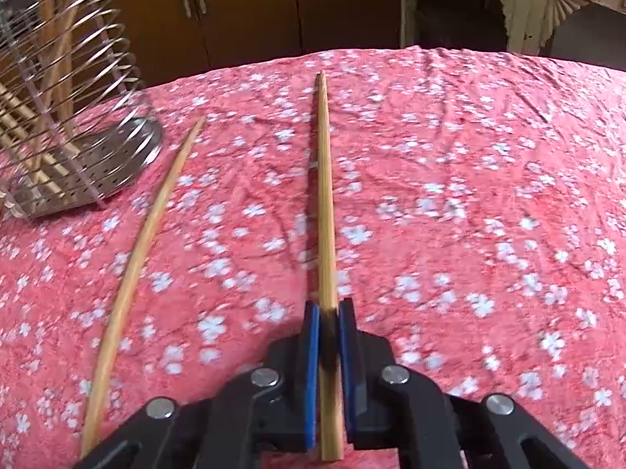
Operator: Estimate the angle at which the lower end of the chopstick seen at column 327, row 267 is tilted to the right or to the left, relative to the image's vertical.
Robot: 2 degrees right
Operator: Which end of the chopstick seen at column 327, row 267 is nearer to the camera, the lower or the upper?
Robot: Lower
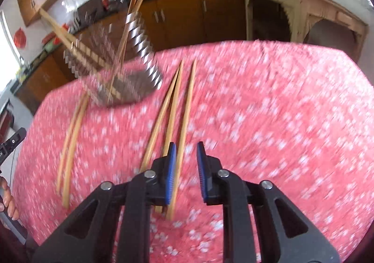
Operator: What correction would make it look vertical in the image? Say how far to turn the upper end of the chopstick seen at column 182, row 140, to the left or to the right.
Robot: Turn it 9 degrees left
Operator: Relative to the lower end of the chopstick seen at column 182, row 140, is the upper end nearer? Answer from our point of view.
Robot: No
